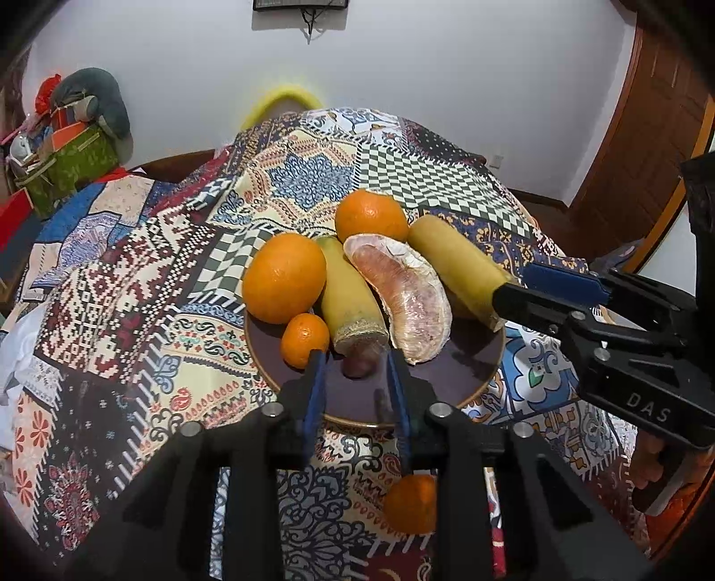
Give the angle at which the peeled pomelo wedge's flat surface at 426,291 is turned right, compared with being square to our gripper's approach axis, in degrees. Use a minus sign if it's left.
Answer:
-9
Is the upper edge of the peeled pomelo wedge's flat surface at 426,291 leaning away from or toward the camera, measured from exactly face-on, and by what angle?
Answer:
Away by 13 degrees.
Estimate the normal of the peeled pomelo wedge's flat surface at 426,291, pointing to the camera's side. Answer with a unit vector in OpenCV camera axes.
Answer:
[-0.13, -0.22, -0.97]
